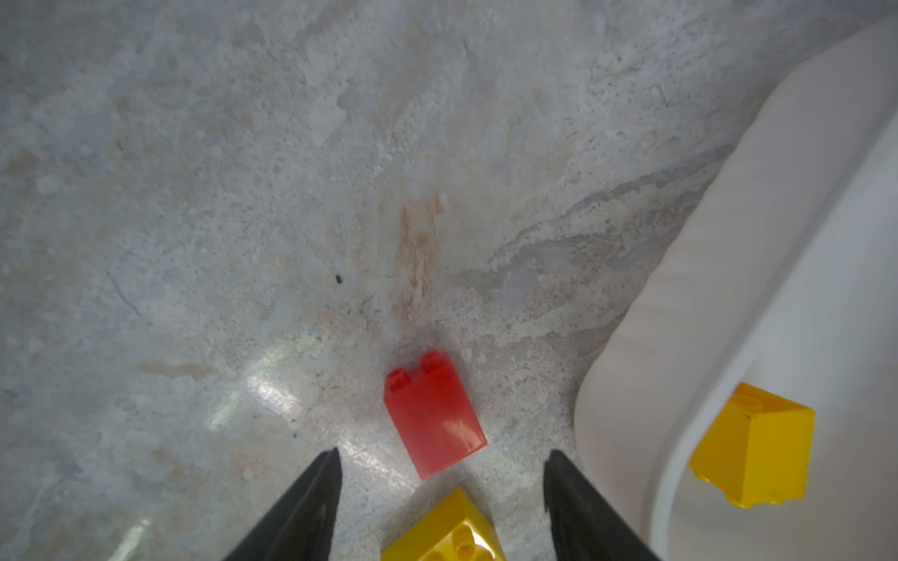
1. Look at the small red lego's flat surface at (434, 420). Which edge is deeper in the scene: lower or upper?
lower
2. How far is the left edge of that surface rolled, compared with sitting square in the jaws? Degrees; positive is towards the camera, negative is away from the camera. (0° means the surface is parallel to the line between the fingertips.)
8
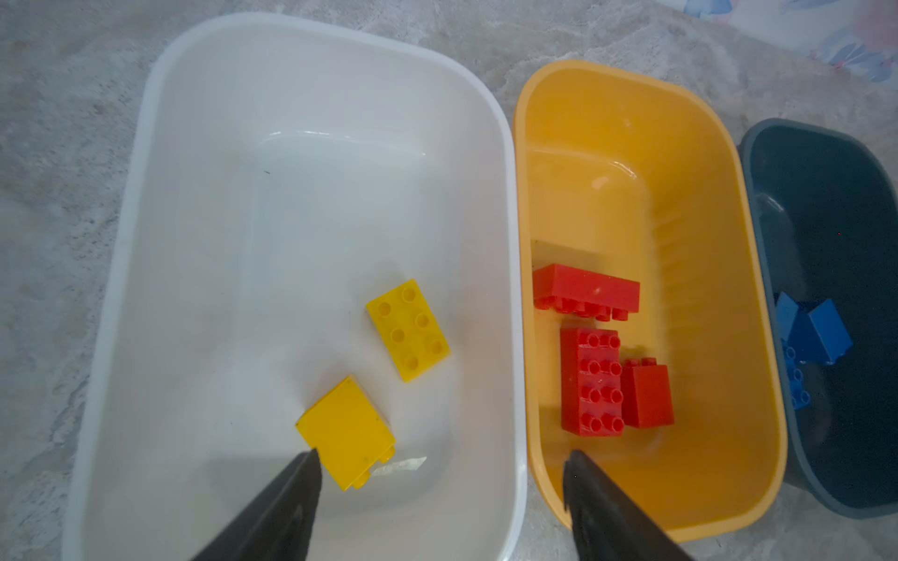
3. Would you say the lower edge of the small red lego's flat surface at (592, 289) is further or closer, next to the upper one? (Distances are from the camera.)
closer
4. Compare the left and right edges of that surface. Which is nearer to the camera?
left
